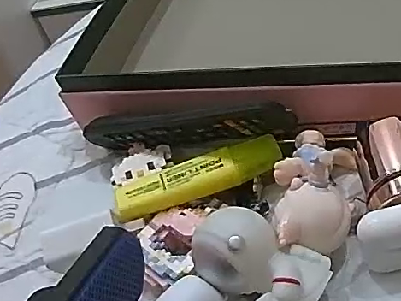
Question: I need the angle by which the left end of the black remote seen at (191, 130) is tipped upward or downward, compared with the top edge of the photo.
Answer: 5 deg down.

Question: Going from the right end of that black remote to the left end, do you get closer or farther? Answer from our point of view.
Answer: Farther.

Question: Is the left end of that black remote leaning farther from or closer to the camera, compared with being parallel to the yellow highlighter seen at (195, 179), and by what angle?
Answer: 28 deg farther.

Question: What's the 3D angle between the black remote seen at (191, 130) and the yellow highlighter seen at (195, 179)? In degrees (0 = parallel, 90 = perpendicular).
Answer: 31 deg.

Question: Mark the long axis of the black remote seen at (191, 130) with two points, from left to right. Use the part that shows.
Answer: (84, 139) and (298, 120)

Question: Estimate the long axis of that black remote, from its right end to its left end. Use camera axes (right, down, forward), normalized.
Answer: (-0.88, 0.06, 0.48)

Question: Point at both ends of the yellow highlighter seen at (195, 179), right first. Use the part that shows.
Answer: (280, 148) and (110, 209)

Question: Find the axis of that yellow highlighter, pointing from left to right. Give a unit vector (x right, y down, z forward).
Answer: (0.94, -0.34, -0.03)

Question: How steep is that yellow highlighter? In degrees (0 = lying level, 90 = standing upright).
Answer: 4 deg.

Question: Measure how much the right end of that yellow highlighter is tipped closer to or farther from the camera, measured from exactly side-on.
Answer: 3 deg closer.

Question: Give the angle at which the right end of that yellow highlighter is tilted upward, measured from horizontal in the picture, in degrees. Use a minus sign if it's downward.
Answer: 20

